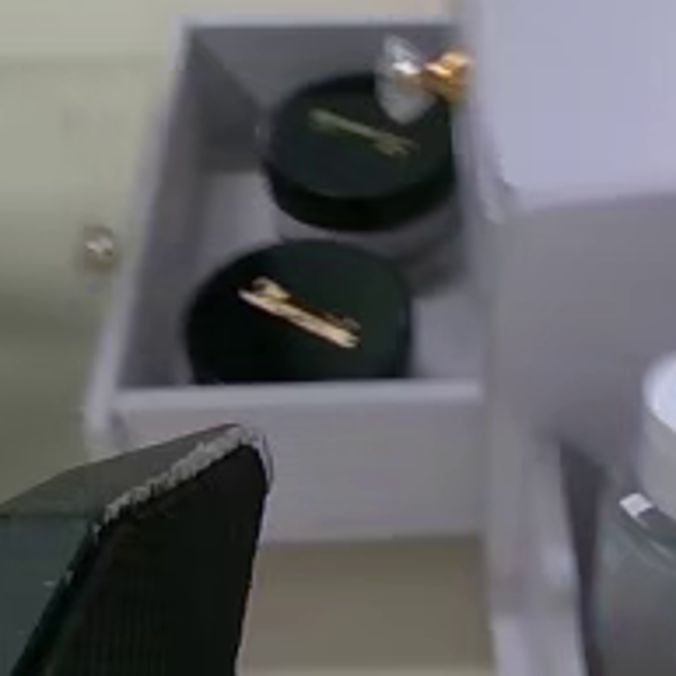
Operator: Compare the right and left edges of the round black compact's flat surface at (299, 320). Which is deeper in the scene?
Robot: Left
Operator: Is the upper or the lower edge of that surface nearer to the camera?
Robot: Lower
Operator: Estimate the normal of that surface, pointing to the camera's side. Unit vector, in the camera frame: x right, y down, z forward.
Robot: [-0.12, -0.66, -0.74]
